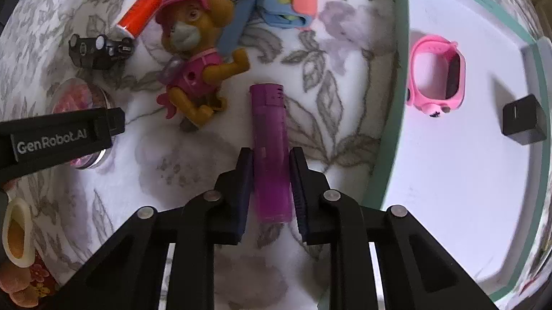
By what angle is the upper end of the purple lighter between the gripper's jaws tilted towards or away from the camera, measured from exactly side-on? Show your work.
Ends: upper 265,83; lower 275,223
Axis, lower to upper (right, down, forward): x=-0.08, y=-1.00, z=0.03
Result: 3 degrees away.
